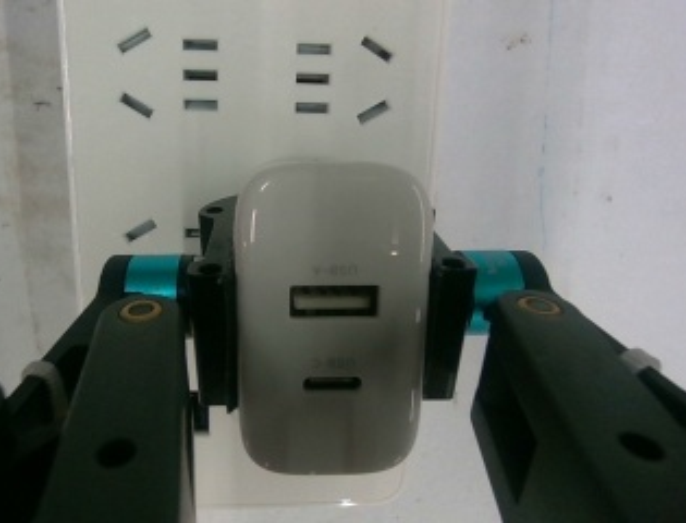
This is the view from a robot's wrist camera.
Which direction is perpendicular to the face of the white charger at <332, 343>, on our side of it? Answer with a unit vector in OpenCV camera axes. x=0.11, y=0.19, z=-0.98
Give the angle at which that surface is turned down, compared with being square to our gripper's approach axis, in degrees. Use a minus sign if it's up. -7
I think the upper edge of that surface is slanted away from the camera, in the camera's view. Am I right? Nope
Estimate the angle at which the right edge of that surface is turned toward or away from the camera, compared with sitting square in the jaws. 2 degrees toward
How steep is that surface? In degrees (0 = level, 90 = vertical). 5 degrees
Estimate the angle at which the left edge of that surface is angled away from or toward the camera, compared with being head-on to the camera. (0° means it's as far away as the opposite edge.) 5 degrees toward
